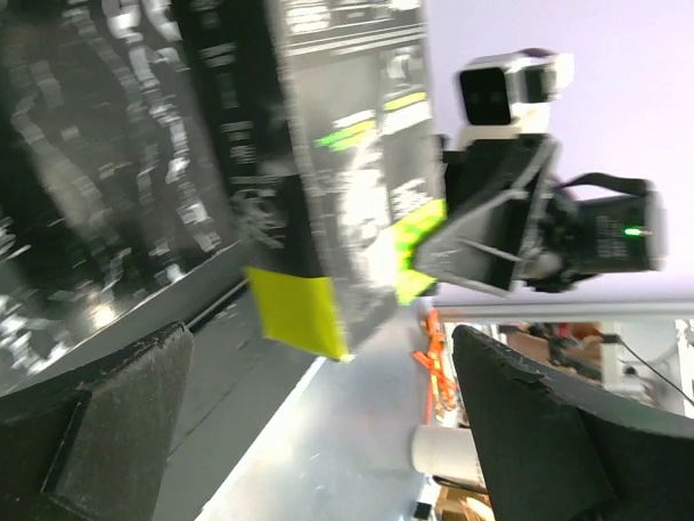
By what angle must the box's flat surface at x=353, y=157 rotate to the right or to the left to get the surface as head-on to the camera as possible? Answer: Turn it 49 degrees left
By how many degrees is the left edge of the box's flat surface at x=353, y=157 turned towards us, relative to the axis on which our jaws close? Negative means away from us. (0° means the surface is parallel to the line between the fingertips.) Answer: 46
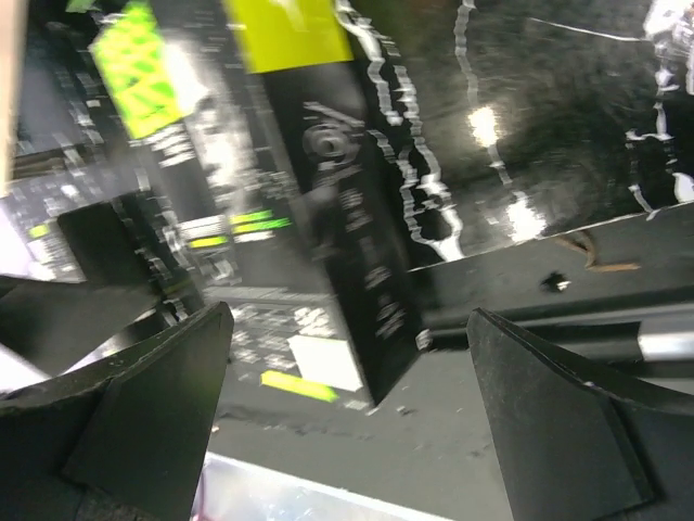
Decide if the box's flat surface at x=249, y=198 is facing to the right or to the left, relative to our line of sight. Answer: Left
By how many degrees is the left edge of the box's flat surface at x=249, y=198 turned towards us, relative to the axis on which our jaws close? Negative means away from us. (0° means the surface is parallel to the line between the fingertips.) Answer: -37
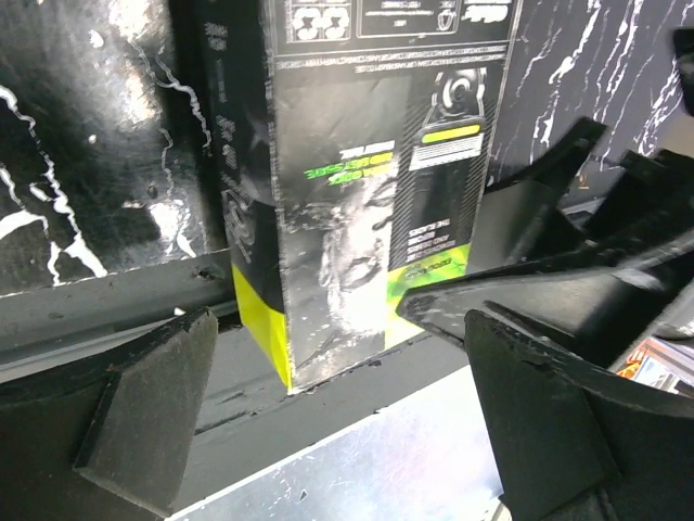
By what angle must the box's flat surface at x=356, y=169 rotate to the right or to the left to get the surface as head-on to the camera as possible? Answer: Turn it 36 degrees left
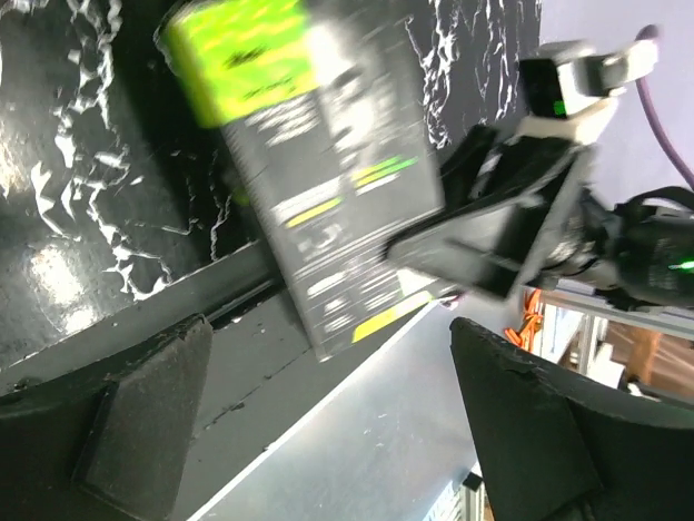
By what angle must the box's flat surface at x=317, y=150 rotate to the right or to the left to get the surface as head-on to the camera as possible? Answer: Turn it 20 degrees left
